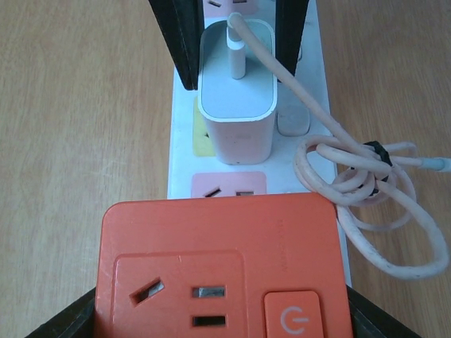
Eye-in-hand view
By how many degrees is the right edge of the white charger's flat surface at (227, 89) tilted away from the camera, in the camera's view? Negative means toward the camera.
-7
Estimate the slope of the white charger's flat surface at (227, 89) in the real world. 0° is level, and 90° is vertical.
3°
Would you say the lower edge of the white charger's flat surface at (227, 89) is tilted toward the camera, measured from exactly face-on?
yes
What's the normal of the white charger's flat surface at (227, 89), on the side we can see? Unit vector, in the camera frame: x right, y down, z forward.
(-0.11, -0.34, -0.94)
